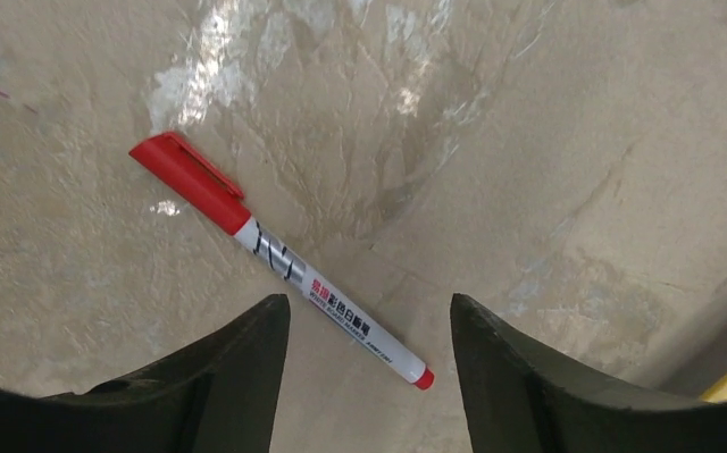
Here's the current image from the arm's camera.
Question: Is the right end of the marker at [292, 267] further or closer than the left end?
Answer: further

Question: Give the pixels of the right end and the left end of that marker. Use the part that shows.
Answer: [429, 387] and [145, 137]

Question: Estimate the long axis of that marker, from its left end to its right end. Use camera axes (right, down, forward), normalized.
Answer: x=0.69, y=0.67, z=0.27

